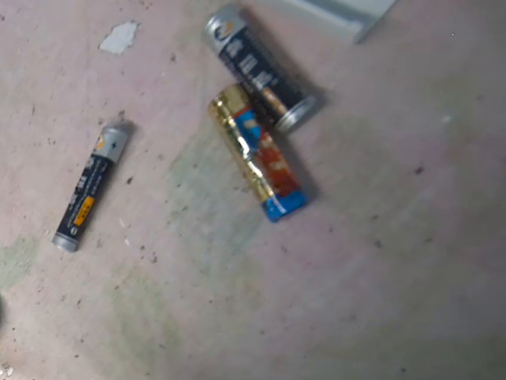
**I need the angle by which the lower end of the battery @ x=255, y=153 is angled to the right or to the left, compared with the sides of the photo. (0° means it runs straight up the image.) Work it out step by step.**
Ends: lower x=291, y=213; upper x=219, y=93
Result: right by 31 degrees

